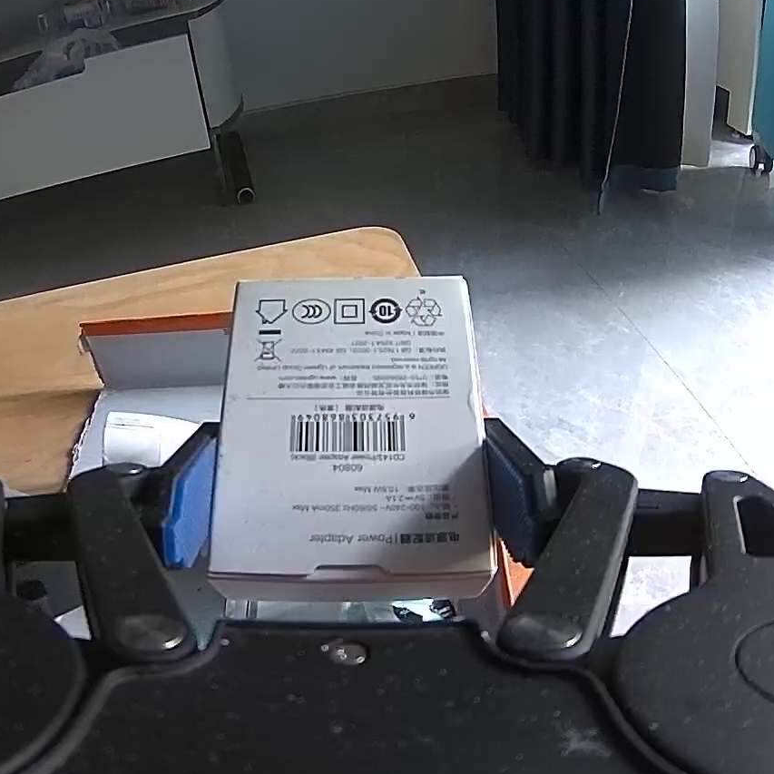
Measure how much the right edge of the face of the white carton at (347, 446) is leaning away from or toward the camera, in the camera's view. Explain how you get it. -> Normal (right, down, forward): x=0.00, y=-0.48, z=-0.88
Result: toward the camera by 3°
